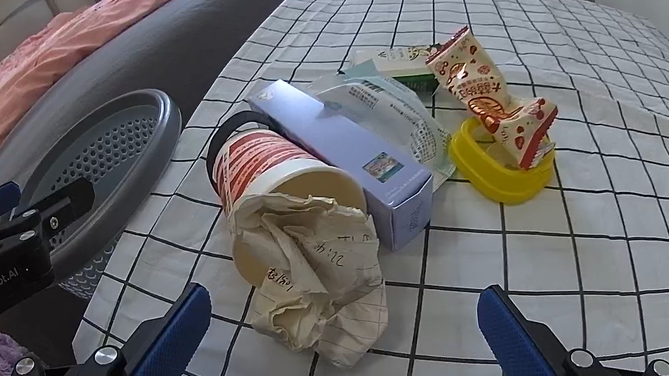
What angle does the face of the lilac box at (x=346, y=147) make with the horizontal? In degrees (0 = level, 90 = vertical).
1°

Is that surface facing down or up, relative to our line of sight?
Up

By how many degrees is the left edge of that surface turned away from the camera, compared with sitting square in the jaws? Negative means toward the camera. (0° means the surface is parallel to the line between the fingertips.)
8

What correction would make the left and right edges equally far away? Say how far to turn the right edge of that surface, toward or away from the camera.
Turn it 12° away from the camera

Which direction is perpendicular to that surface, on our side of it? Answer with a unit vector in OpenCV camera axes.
(-0.16, -0.64, -0.75)

